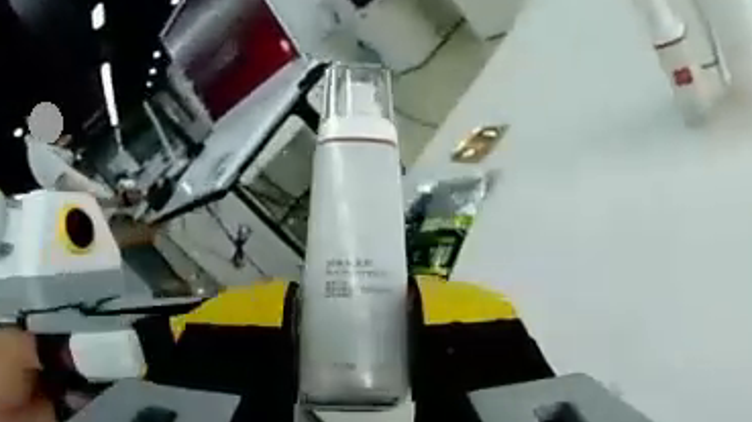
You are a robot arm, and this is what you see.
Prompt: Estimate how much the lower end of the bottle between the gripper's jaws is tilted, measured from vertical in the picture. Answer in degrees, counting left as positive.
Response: 1

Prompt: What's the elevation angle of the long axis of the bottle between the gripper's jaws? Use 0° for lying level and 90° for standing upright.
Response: 23 deg

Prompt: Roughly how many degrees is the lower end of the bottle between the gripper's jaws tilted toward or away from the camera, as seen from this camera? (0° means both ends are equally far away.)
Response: 30 deg toward the camera

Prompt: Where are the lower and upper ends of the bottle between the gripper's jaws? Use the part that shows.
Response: (352, 408) and (360, 64)

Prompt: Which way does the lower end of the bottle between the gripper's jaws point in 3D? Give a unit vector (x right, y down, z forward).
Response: [0.00, 0.88, -0.47]

